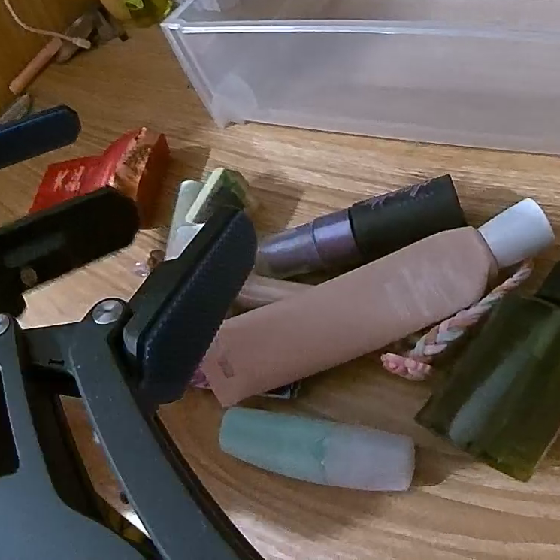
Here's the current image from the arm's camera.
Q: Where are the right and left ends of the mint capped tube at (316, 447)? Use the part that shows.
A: (414, 459) and (220, 424)
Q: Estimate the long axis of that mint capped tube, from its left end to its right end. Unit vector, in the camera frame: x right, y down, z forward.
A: (0.88, 0.06, -0.46)
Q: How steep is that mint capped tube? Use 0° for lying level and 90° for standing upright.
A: 0°
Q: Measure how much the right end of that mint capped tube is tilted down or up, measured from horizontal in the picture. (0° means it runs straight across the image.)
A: 10° down
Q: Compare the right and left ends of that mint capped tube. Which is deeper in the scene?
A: the left end
